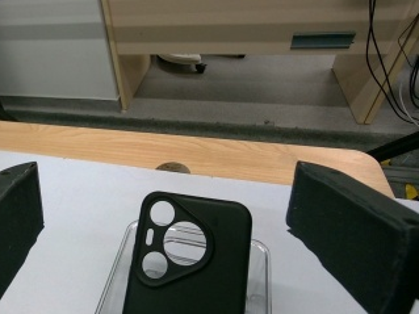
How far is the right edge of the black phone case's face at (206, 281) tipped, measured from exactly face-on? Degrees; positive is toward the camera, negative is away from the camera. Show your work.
Normal (right, down, forward): x=-0.03, y=-0.32, z=-0.95
Result: 2
